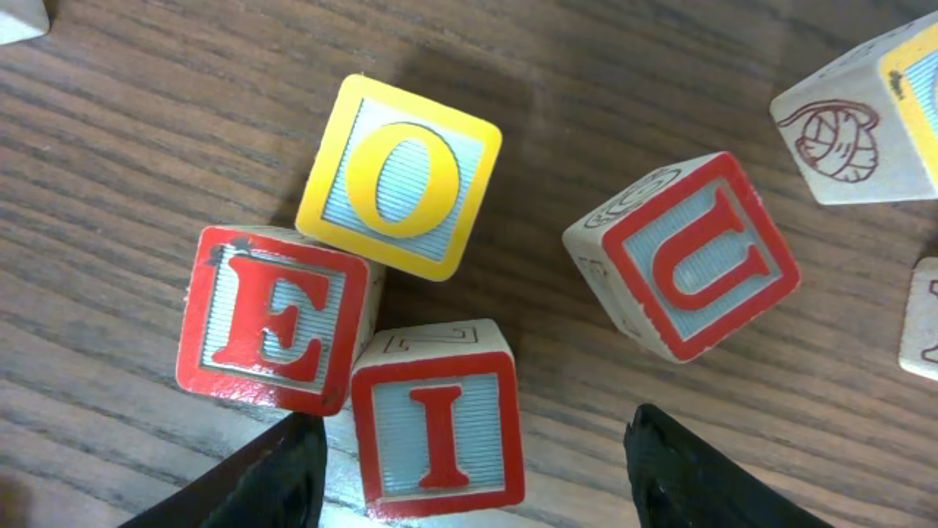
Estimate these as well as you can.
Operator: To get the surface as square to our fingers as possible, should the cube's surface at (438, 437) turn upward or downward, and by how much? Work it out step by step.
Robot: Normal (right, down, forward): [0.05, 0.06, -1.00]
Fingers: [0.01, -0.44, 0.90]
Result: turn it down by 23 degrees
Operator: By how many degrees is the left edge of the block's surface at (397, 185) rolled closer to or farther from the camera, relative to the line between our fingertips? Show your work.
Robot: Normal (right, down, forward): [0.03, 0.10, -0.99]
Line between the fingertips: [1.00, 0.01, -0.01]
Result: closer by 2 degrees
